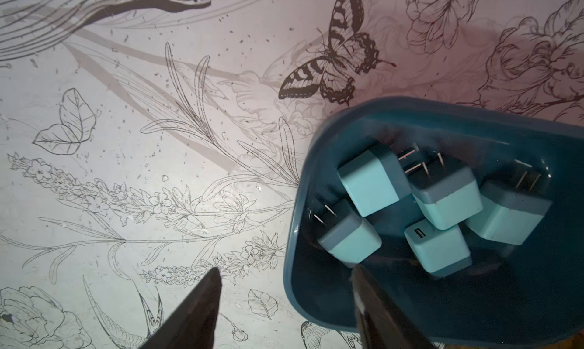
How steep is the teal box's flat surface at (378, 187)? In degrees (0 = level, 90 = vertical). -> 2°
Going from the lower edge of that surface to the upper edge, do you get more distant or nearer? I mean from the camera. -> nearer
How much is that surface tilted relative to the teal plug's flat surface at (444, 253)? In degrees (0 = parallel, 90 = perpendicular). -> 1°
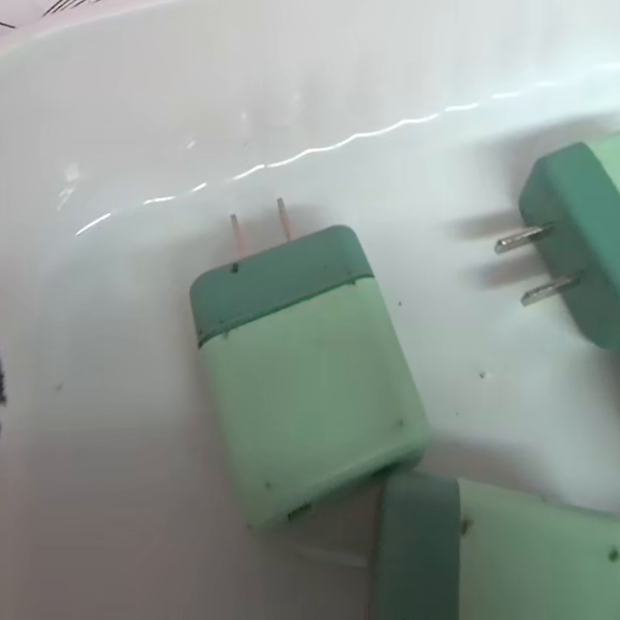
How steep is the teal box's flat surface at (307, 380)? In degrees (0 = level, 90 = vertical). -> 4°
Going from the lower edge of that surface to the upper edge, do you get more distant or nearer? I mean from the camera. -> more distant
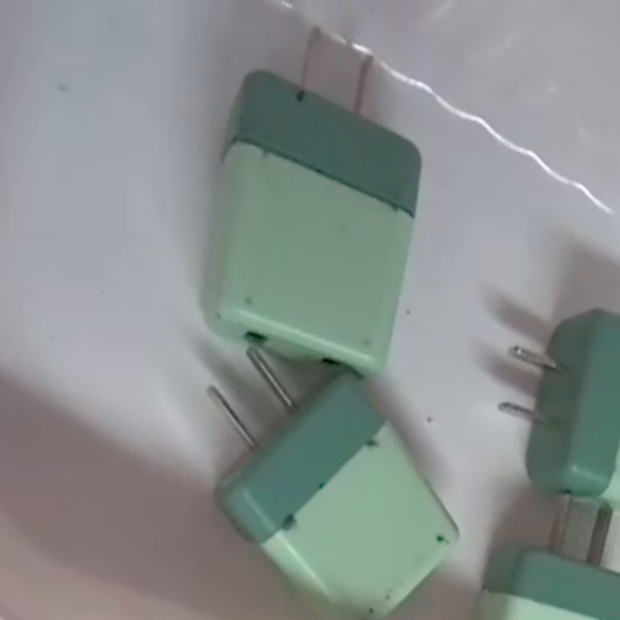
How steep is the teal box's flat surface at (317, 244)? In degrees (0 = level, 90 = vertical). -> 2°
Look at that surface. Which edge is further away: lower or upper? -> upper
